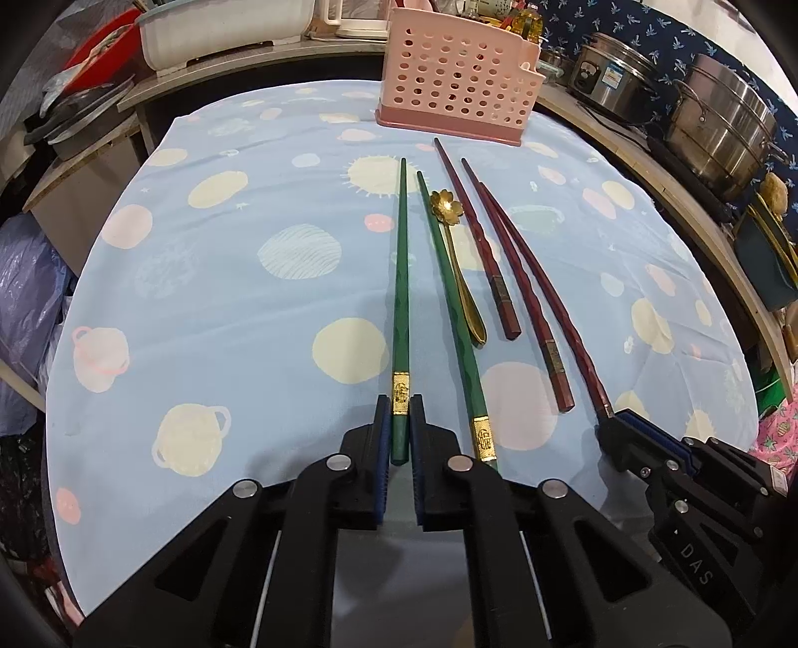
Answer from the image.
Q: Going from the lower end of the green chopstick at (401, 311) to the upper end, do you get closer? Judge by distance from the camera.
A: No
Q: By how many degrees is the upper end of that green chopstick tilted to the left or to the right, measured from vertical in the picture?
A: 1° to the right
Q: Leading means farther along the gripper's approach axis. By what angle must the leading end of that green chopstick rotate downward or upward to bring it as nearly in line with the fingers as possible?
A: Turn it 41° downward
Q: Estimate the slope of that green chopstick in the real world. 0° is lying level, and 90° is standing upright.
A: 1°
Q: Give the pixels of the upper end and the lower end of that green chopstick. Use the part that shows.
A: (403, 158) and (398, 465)
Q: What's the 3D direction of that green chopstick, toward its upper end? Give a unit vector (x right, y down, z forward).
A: (0.02, -0.83, 0.55)
